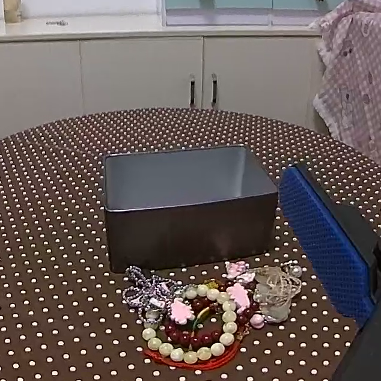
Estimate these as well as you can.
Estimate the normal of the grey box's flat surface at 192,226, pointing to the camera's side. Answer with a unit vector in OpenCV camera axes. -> x=0.23, y=0.54, z=-0.81
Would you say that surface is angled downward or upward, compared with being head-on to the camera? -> Downward
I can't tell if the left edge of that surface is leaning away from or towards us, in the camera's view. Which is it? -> Towards us
